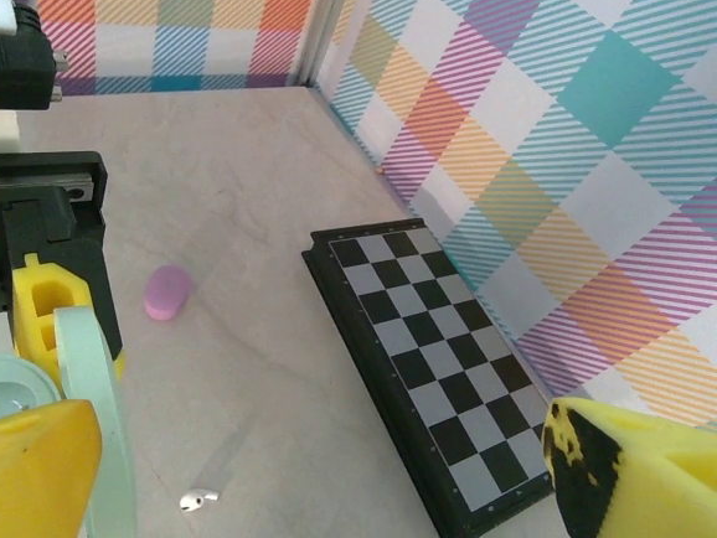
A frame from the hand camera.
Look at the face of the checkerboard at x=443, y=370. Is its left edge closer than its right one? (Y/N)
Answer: Y
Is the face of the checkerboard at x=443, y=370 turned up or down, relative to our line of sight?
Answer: Up.
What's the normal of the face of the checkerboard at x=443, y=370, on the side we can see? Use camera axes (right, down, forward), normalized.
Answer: x=0.37, y=-0.59, z=-0.72
